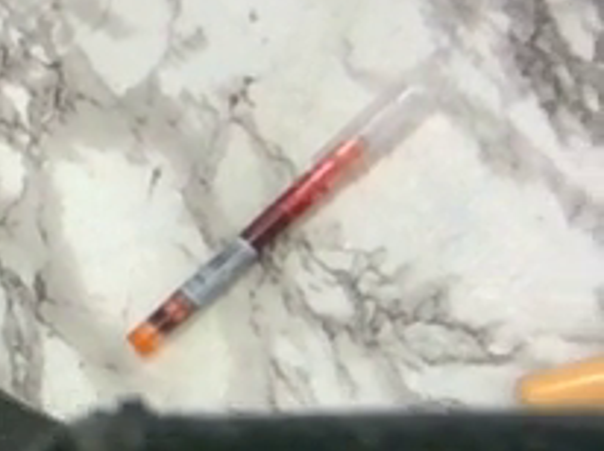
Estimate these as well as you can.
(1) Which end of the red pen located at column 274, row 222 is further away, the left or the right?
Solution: right
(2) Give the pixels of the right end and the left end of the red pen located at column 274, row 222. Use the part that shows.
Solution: column 422, row 86 and column 135, row 349
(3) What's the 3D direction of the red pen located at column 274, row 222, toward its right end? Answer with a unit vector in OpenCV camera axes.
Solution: [0.69, -0.70, 0.17]
